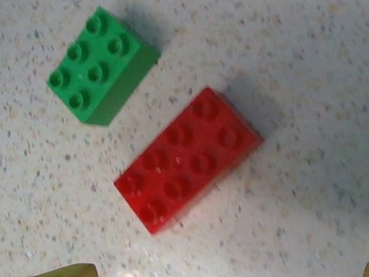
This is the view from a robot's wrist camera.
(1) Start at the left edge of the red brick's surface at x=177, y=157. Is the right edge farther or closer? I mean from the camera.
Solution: closer
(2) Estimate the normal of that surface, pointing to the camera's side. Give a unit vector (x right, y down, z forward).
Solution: x=-0.39, y=-0.02, z=-0.92
